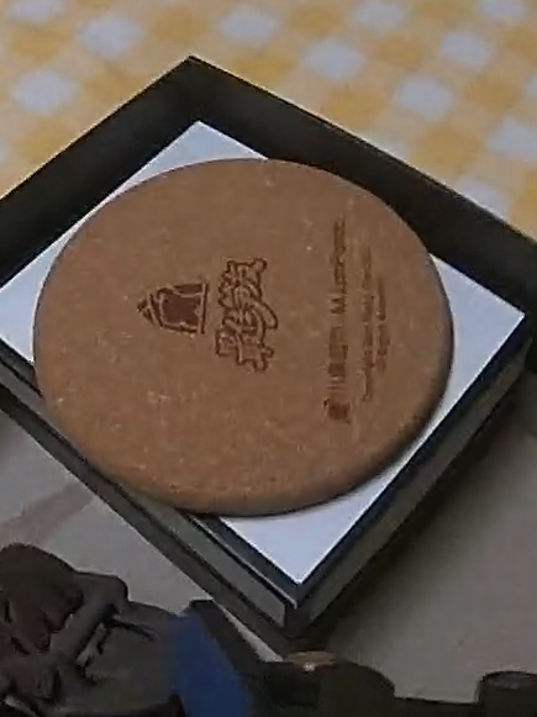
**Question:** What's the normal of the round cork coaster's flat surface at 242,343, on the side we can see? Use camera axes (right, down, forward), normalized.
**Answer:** [-0.01, -0.53, -0.84]

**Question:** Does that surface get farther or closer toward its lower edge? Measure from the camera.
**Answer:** closer

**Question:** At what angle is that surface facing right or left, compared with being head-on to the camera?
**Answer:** left by 2°

